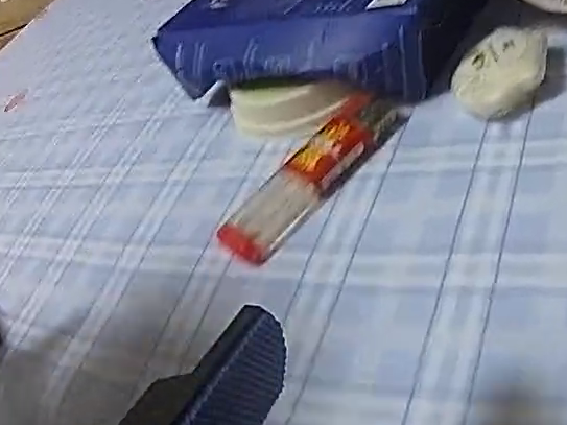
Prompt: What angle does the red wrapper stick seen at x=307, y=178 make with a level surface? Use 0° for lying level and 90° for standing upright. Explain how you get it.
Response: Ends: right x=388, y=100; left x=230, y=258
Axis, left to right (right, down, forward): (0.69, -0.69, 0.21)
Up: (-0.45, -0.67, -0.59)
Result: 2°

